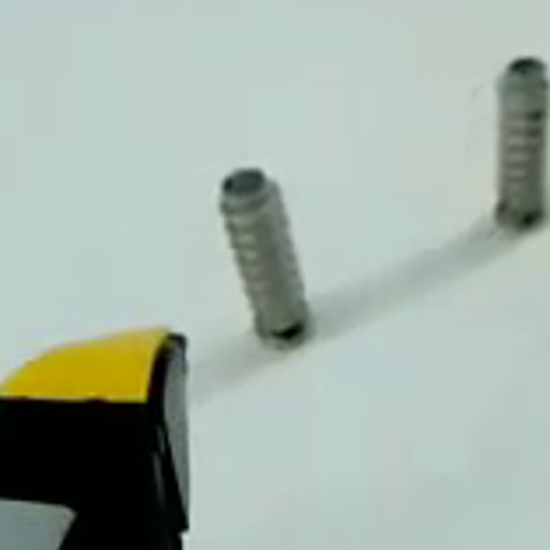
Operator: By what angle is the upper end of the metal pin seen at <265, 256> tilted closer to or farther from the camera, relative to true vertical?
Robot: Farther from the camera by 2°
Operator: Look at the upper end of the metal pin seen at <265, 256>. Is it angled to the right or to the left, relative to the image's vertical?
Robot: To the left
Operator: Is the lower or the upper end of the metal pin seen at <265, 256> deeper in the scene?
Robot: The lower end
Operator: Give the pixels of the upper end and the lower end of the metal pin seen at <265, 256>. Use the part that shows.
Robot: <242, 169> and <290, 342>
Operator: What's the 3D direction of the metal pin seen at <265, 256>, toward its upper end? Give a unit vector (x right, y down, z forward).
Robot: x=-0.17, y=-0.66, z=-0.73
